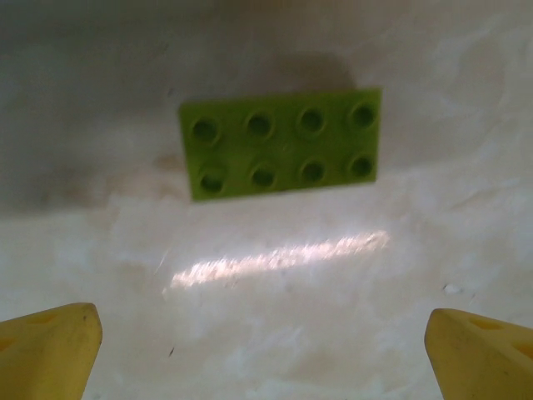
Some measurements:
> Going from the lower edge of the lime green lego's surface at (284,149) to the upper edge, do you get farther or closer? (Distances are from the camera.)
closer
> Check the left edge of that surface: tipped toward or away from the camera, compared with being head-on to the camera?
toward the camera
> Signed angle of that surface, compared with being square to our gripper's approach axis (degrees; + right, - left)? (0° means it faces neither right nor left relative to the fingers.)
6
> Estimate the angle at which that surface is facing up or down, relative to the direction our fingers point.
up by 7°
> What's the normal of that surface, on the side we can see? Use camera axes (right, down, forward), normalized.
[0.11, 0.32, -0.94]
